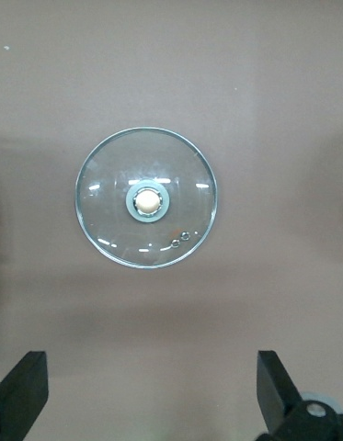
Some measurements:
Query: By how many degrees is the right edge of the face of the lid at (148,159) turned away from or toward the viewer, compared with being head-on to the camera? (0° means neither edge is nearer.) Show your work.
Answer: Normal (right, down, forward): (0.06, 0.10, -0.99)
Result: 0°.
